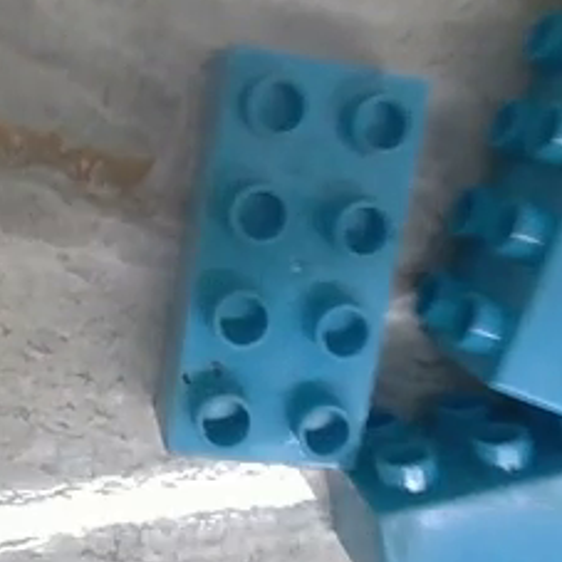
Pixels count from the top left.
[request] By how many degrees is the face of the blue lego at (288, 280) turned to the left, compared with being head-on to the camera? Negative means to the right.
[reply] -14
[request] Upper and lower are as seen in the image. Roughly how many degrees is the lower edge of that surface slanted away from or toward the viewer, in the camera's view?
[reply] 12° away
